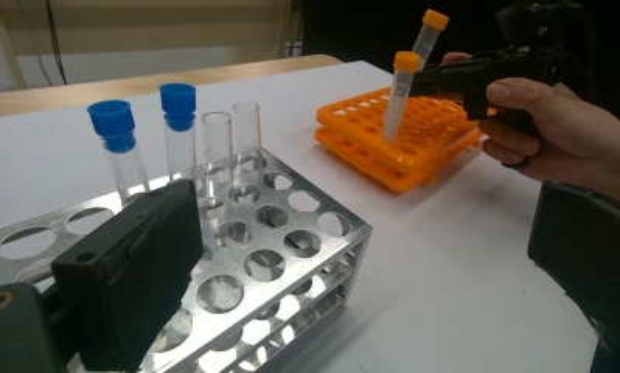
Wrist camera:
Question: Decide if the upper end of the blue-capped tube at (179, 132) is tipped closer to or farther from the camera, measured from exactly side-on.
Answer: Closer

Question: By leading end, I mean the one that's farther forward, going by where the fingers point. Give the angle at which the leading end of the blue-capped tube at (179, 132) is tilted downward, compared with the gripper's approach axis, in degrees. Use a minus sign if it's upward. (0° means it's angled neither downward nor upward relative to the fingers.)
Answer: 70

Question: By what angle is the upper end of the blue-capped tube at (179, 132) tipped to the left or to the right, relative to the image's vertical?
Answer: 4° left

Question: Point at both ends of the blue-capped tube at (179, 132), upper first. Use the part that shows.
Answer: (176, 82) and (183, 180)

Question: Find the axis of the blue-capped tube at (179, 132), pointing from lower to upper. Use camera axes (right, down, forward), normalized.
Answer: [0.17, -0.78, -0.61]

